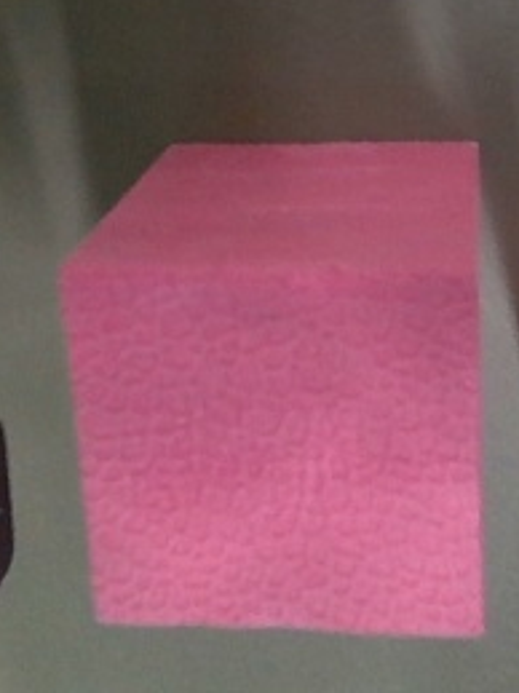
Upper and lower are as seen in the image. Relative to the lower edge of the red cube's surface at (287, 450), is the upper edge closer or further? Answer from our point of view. closer
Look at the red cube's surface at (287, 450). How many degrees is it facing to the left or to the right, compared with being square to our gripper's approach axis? 8 degrees left
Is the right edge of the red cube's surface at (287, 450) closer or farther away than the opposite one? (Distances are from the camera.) closer
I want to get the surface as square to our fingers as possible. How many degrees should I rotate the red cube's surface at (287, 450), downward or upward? turn it 1 degree up
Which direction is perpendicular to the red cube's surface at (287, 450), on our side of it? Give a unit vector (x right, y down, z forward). [-0.24, 0.39, -0.89]
